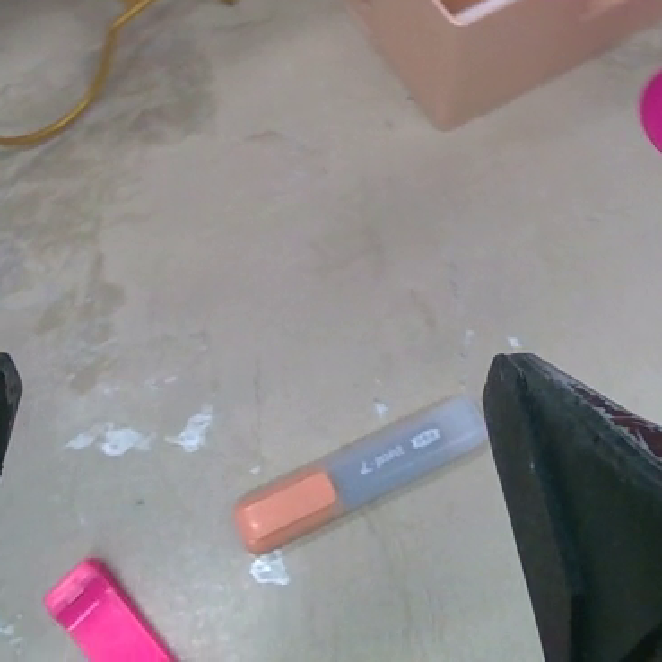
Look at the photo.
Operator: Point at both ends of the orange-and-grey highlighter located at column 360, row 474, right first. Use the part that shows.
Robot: column 479, row 416 and column 239, row 533
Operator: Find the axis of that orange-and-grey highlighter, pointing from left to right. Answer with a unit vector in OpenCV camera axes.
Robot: [0.90, -0.41, 0.14]
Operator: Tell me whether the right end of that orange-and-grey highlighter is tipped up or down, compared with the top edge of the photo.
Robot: Up
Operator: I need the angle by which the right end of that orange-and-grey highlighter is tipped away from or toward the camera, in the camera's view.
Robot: 6 degrees away from the camera
